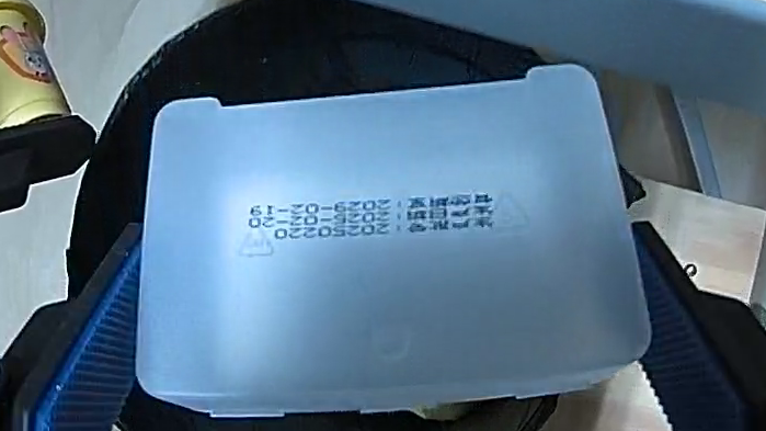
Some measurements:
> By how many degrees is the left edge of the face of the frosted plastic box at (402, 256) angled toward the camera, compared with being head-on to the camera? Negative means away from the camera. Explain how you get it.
Normal (right, down, forward): x=-0.09, y=-0.33, z=-0.94
Result: -4
